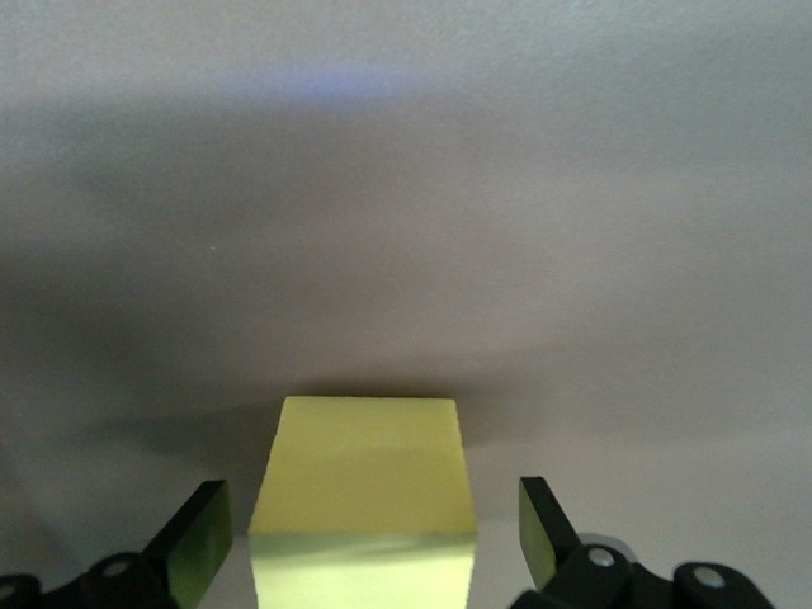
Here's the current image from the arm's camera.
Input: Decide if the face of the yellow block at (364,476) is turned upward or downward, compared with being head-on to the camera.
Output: Up
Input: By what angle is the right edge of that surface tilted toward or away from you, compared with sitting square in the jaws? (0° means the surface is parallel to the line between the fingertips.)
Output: 2° away
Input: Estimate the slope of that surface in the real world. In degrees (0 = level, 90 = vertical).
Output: 86°
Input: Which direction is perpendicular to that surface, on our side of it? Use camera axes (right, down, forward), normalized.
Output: [0.02, -0.92, -0.39]
